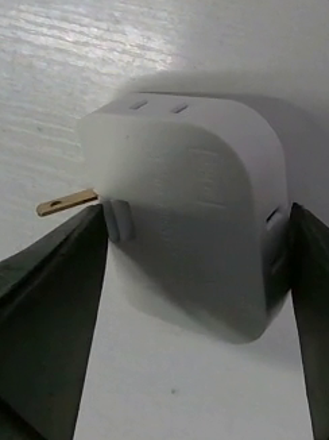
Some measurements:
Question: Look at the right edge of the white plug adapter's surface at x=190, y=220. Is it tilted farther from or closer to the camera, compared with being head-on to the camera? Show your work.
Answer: Normal (right, down, forward): x=-0.45, y=0.55, z=-0.71
Result: closer

